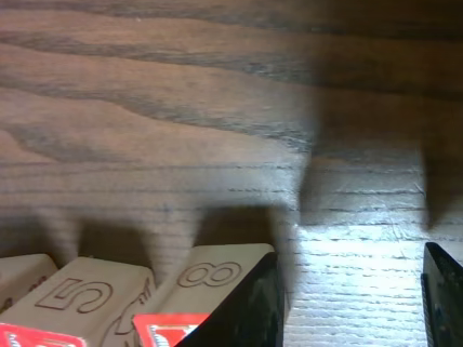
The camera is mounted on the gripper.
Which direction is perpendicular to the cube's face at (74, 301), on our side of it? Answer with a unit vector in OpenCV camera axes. [-0.14, -0.91, -0.38]
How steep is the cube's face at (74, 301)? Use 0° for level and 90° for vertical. 89°.
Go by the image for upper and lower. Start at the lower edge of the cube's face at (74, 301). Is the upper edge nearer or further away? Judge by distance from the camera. Further away.
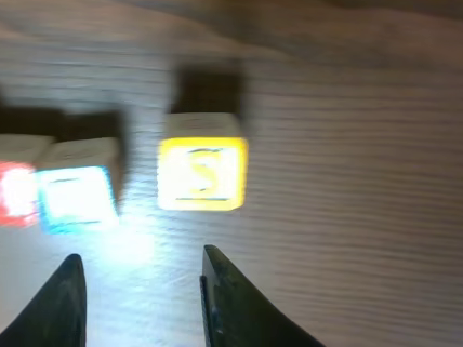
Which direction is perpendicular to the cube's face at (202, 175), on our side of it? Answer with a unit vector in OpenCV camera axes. [0.16, 0.43, -0.89]
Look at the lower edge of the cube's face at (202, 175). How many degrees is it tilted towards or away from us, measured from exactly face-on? 26° away from us.
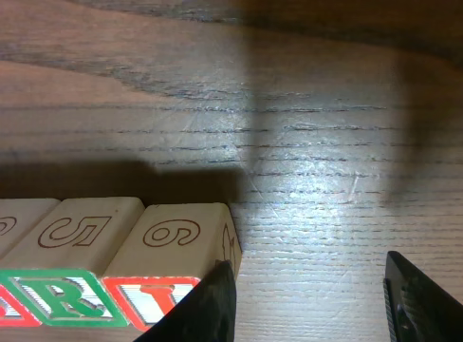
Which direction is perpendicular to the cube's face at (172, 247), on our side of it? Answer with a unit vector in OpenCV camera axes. [-0.16, -0.80, -0.58]
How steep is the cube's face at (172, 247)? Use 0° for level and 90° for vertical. 88°.
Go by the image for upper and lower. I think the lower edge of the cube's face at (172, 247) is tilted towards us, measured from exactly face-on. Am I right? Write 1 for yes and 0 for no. 1
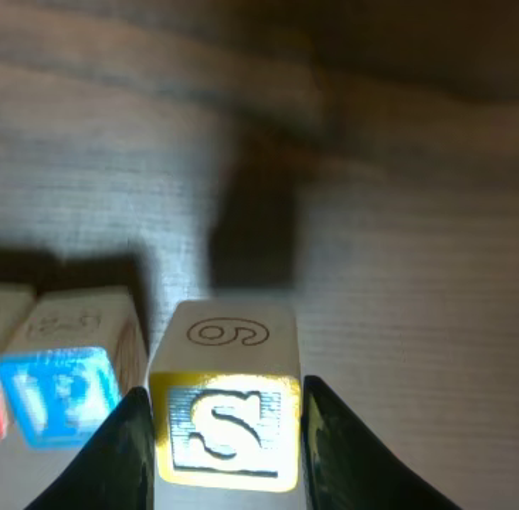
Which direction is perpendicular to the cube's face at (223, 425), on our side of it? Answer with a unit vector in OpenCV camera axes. [-0.02, 0.25, -0.97]
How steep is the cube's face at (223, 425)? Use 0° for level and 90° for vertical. 11°.
